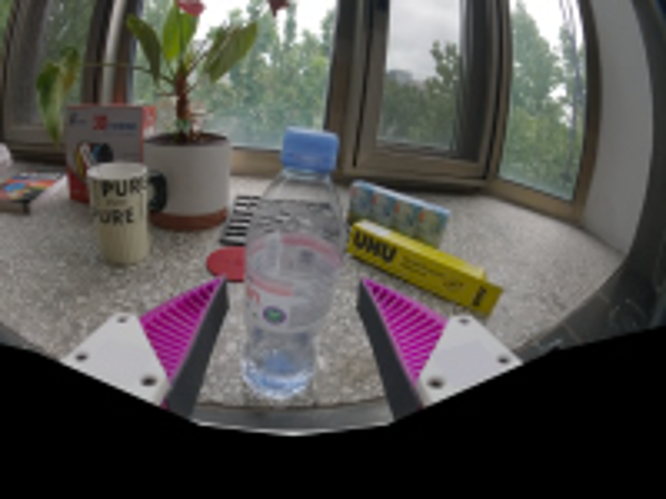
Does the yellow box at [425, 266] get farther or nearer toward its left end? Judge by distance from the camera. farther
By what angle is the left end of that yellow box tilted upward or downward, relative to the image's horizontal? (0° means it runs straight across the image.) 25 degrees upward
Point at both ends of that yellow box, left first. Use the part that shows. [351, 230] and [497, 299]
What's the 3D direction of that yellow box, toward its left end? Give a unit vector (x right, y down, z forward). [-0.77, -0.44, 0.47]
